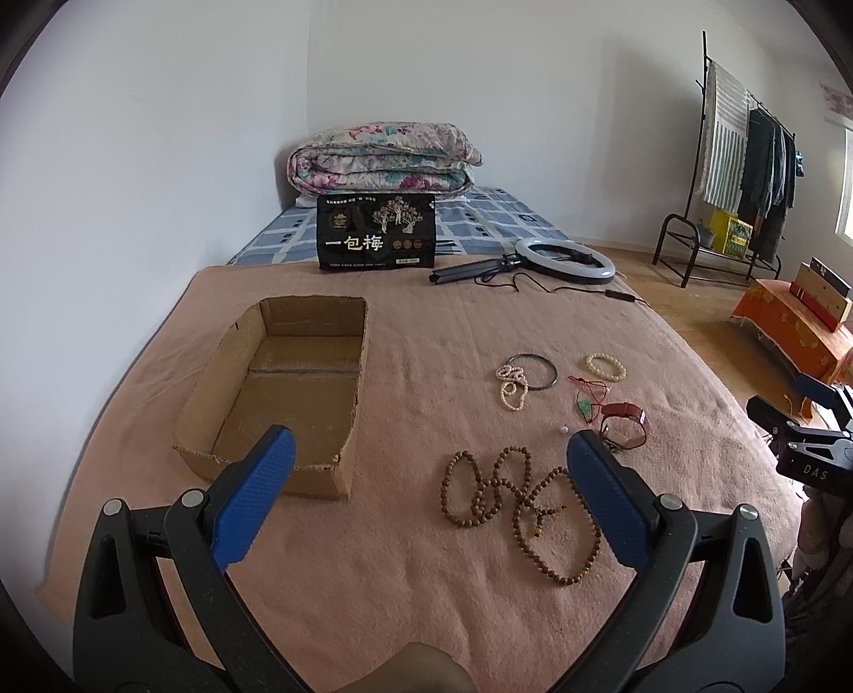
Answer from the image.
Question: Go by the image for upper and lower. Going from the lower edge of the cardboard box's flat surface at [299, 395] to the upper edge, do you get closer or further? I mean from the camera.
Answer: Further

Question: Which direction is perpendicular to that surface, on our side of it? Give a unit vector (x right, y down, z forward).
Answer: x=0.00, y=-0.79, z=-0.61

